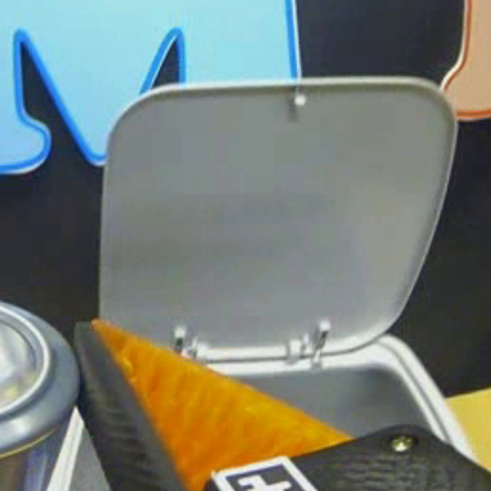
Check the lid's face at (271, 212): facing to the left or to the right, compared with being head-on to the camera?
Right

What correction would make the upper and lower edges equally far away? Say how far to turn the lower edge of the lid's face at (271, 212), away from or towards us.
Turn it 32° towards us

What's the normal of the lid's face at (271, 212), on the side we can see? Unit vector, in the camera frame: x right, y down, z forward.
[0.17, 0.56, -0.81]

